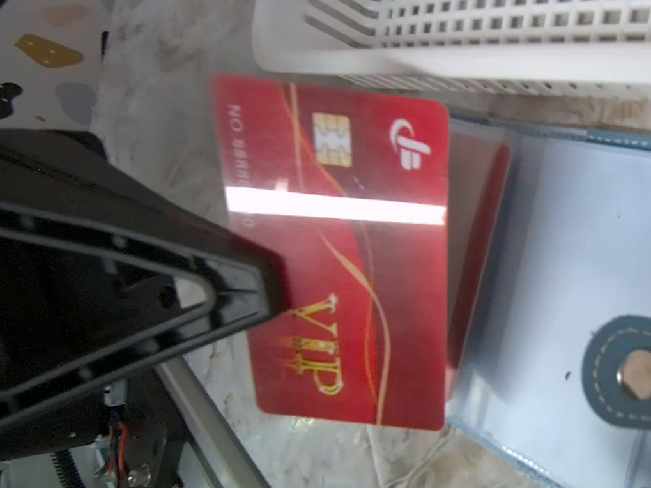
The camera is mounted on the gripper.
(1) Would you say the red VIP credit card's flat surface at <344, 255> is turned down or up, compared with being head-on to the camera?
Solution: Down.
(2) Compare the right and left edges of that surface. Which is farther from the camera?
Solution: The left edge.
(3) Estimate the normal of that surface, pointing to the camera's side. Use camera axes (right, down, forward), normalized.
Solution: x=-0.47, y=0.26, z=-0.84
